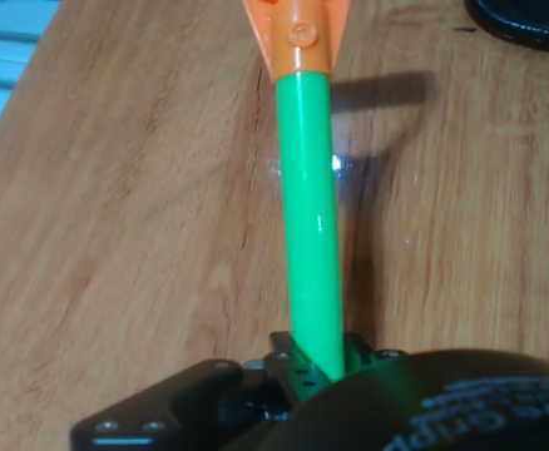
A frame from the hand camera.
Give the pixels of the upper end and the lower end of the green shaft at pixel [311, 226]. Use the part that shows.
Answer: [299, 72] and [323, 380]
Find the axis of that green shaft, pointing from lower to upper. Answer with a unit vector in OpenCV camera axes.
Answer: [-0.08, -1.00, 0.04]
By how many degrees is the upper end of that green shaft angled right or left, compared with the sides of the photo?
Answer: Left by 5°
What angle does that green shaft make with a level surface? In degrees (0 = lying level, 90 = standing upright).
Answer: 25°
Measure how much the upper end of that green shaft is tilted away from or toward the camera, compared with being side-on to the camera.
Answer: Away by 2°
